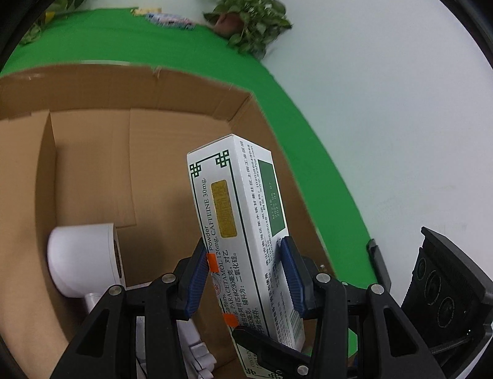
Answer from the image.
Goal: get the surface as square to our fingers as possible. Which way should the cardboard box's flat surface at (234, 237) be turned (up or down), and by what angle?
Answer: Turn it 13° down
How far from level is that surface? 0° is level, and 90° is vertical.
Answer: 66°
